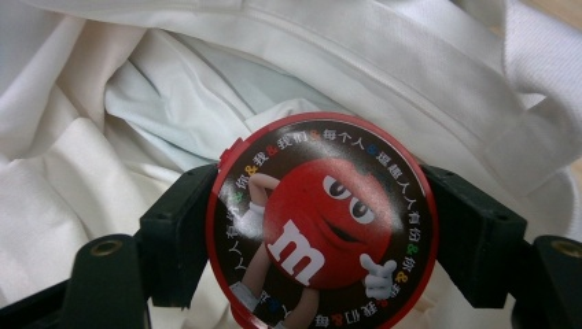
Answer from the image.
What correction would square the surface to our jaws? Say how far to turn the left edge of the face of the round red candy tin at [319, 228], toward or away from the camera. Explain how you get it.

Normal (right, down, forward): (0.01, -0.04, -1.00)
Line between the fingertips: (1.00, 0.01, 0.01)
Result: 0°

